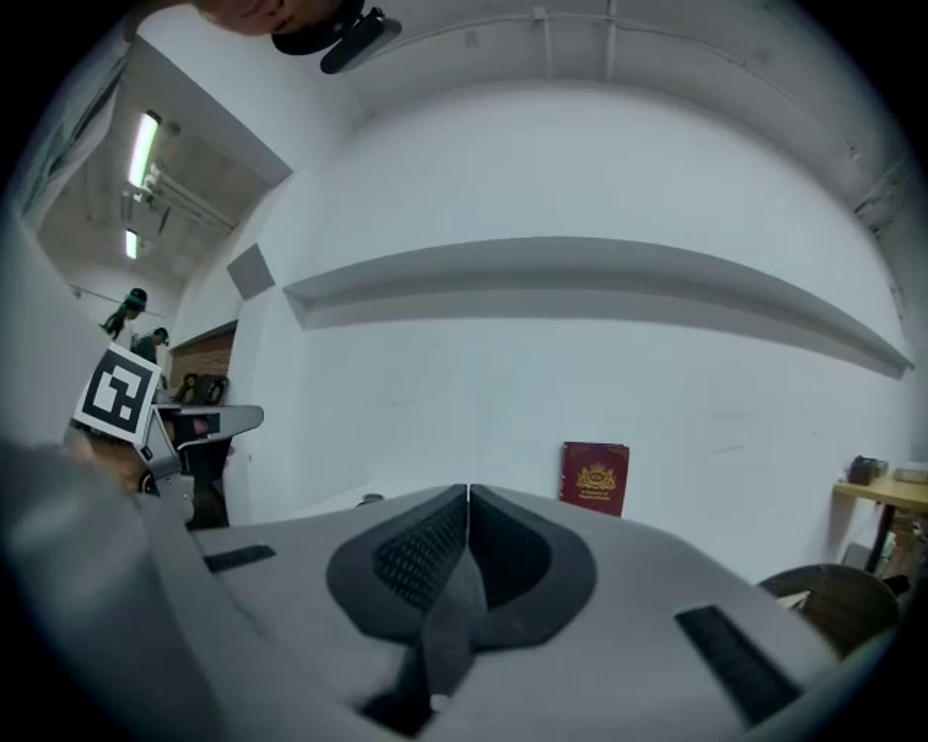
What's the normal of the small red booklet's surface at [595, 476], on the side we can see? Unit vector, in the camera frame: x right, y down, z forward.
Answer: x=-0.45, y=-0.15, z=-0.88
